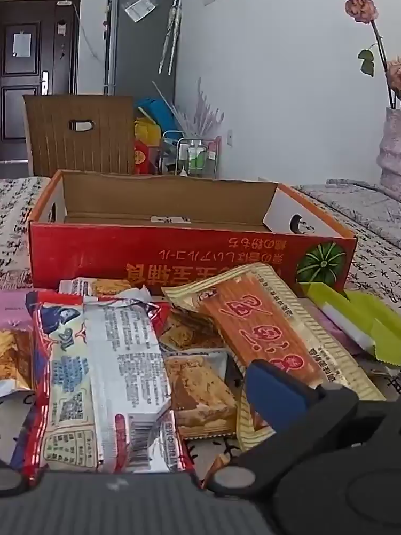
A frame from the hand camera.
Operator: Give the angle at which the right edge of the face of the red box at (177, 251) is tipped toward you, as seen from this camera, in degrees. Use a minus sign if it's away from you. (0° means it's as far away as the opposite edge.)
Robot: -9
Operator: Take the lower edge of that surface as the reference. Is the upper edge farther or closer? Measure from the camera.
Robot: closer
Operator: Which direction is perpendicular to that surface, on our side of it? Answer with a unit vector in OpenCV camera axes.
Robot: [0.20, 0.45, -0.87]
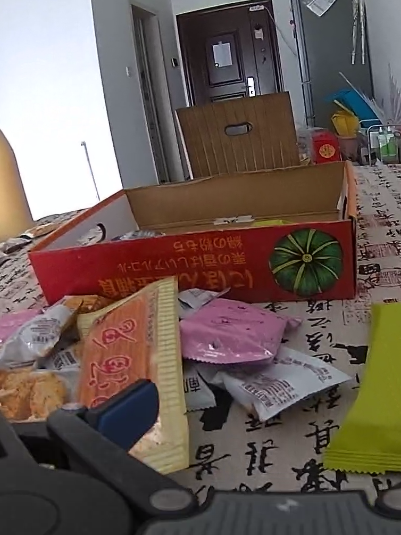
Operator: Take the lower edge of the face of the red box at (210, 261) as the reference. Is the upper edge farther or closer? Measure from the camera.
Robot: closer
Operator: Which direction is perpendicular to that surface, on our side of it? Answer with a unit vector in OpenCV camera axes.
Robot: [-0.30, 0.48, -0.82]
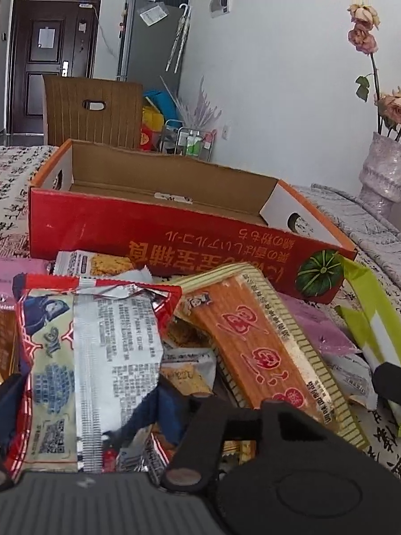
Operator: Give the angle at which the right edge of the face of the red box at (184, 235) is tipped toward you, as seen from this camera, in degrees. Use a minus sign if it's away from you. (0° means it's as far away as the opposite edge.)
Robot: -9
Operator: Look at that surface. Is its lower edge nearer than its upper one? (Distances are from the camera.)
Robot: no
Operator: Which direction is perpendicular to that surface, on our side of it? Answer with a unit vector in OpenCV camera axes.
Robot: [0.17, 0.57, -0.81]
